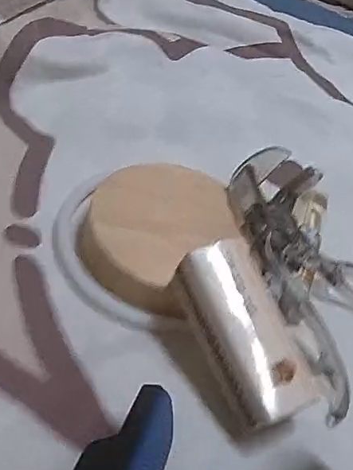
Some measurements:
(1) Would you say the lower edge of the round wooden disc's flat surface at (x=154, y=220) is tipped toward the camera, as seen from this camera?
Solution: Yes.
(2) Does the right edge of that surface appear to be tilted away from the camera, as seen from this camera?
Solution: Yes.
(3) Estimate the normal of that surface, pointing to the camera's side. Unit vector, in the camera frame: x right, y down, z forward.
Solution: x=0.22, y=-0.67, z=-0.71
